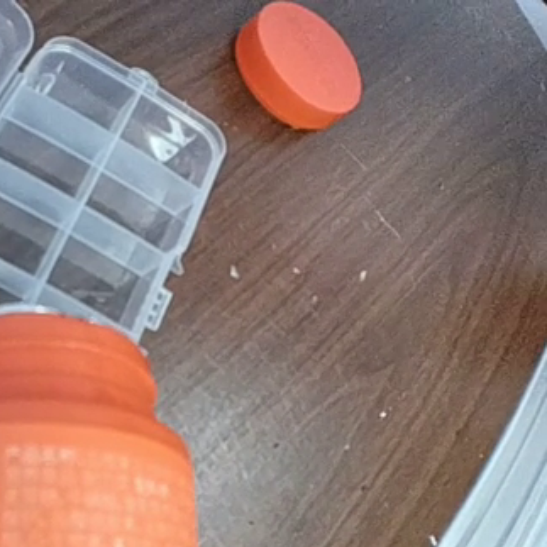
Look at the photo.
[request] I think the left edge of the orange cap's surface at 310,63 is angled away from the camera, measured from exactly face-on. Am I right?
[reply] No
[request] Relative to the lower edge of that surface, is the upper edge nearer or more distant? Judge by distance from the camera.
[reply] More distant
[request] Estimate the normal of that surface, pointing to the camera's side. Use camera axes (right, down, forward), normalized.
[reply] x=0.61, y=-0.22, z=-0.76
